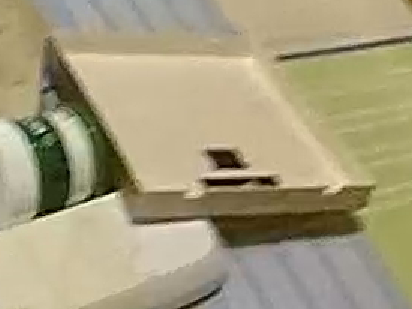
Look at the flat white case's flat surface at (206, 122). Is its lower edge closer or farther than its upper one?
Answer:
closer
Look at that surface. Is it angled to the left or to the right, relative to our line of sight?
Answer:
to the right
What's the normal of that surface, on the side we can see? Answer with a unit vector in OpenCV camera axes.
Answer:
(0.32, -0.79, -0.52)
